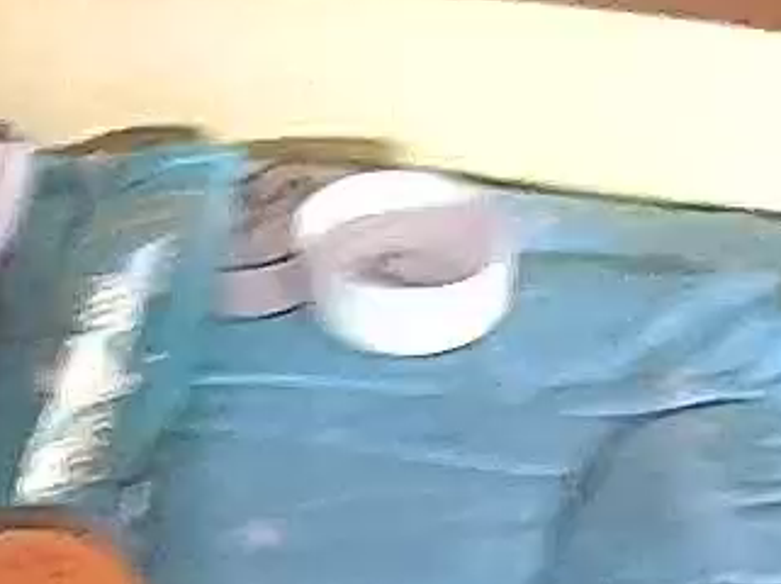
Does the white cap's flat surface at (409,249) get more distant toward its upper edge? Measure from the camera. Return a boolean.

true

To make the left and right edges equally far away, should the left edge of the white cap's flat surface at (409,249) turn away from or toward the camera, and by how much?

turn it toward the camera by 5 degrees

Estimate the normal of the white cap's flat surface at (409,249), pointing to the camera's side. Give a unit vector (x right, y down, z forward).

(-0.07, -0.70, -0.71)

